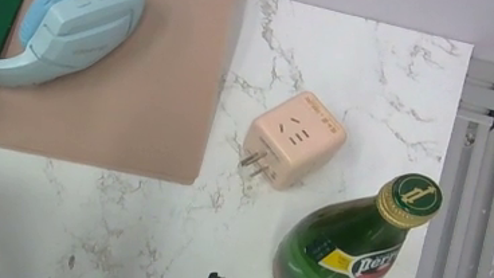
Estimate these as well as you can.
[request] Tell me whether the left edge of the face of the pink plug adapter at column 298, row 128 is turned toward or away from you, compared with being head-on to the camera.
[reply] toward
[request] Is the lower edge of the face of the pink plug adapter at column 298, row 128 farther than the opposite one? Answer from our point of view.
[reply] no
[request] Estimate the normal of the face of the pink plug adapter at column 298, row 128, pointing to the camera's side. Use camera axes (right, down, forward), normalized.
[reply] [0.16, -0.44, -0.88]
